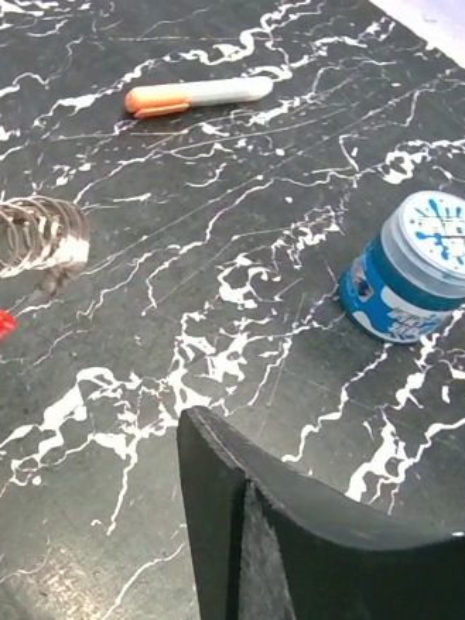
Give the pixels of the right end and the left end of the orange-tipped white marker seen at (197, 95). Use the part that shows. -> (272, 85) and (126, 104)
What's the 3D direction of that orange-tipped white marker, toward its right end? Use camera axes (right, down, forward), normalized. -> [0.81, -0.22, 0.54]
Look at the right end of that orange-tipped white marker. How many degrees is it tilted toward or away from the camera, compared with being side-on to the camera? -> away by 33 deg
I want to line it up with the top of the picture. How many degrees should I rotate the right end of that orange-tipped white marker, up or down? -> turn it down by 7 deg
